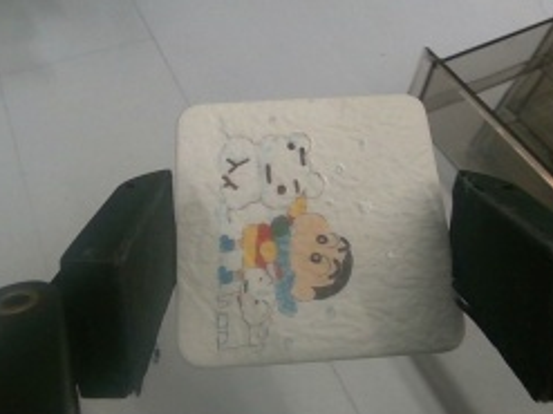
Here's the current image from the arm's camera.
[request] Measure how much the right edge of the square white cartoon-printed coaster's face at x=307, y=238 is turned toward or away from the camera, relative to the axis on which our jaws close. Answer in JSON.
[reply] {"direction": "toward", "degrees": 1}
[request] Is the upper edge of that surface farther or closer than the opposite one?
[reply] farther
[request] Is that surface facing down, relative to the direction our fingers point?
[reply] nope
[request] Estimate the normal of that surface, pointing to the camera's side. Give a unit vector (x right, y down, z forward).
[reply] [0.00, -0.27, -0.96]
